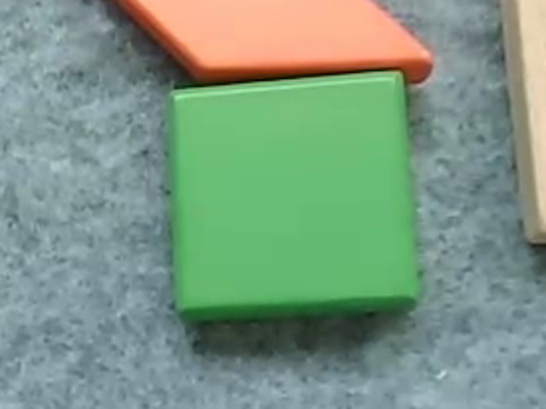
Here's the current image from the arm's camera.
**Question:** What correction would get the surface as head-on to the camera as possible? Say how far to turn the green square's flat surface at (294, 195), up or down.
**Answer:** Turn it 15° down.

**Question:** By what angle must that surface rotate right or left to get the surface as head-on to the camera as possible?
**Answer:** Turn it 2° right.

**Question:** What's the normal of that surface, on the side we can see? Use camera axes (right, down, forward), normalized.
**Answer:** x=-0.05, y=-0.25, z=-0.97

